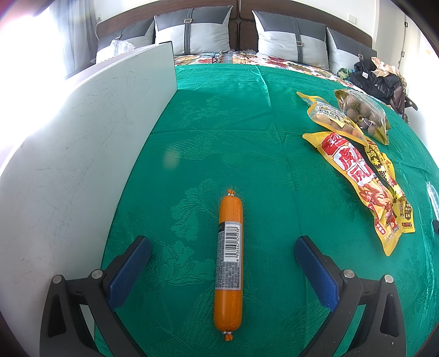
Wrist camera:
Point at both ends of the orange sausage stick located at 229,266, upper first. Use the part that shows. 229,189 and 227,340
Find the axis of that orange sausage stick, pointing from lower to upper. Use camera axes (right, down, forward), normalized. x=0.03, y=-0.80, z=0.61
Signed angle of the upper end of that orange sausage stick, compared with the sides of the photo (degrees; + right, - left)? 0
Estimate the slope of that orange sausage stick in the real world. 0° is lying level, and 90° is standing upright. 2°
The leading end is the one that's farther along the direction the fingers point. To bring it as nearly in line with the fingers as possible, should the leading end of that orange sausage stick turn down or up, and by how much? Turn it 41° down
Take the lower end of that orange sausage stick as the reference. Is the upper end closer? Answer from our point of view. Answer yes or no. No
